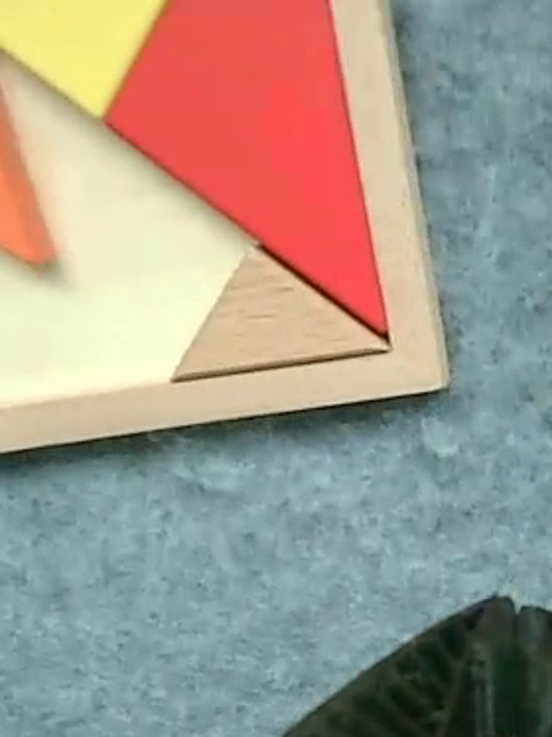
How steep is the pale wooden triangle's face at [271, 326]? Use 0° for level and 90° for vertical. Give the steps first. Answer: Normal (right, down, forward): (-0.40, 0.18, -0.90)
Up: (-0.39, 0.16, -0.91)
Result: 1°
